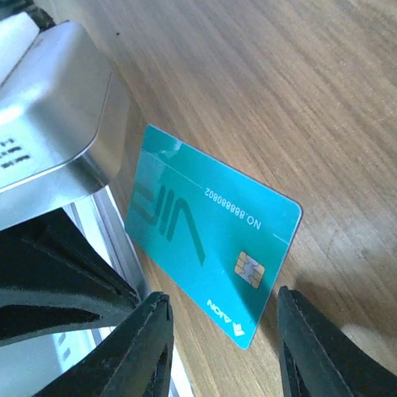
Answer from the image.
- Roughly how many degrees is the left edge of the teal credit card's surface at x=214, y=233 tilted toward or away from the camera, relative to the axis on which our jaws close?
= 44 deg away.
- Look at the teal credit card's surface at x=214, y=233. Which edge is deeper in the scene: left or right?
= Left.
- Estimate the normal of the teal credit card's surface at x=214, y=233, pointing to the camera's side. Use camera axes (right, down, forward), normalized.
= (-0.75, 0.02, -0.67)
